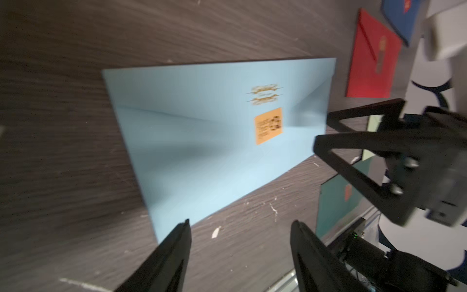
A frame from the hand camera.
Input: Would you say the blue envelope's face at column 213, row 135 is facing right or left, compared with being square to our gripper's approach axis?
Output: right
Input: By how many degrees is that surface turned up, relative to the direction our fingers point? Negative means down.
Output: 11
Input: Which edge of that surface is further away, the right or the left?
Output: right
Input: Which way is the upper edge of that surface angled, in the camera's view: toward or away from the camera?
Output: toward
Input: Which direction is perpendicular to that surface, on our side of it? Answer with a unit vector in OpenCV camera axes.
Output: x=0.57, y=0.23, z=-0.79
